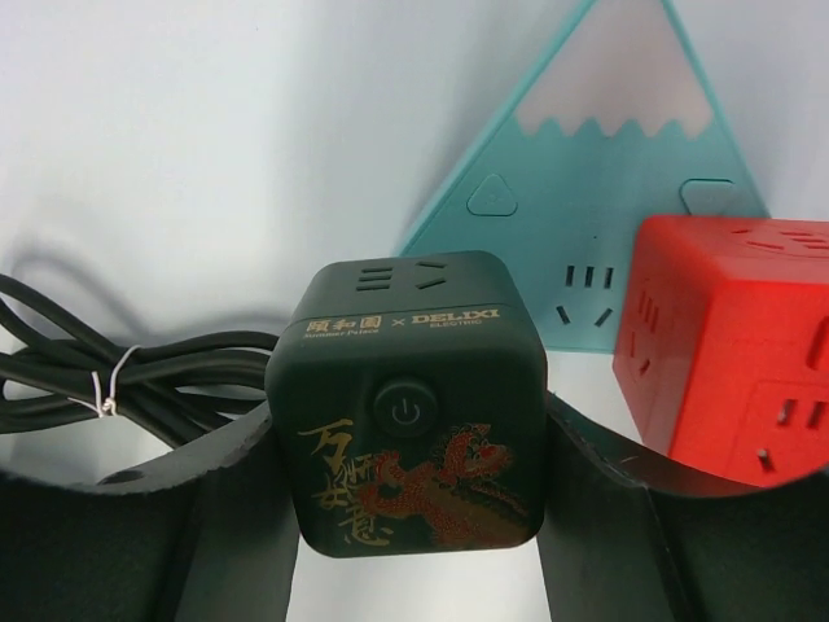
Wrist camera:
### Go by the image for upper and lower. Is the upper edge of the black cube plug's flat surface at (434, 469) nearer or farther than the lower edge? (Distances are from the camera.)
Nearer

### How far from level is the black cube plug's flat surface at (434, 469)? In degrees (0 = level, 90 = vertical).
9 degrees

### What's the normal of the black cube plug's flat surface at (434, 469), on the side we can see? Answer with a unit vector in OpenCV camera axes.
x=-0.02, y=0.32, z=-0.95

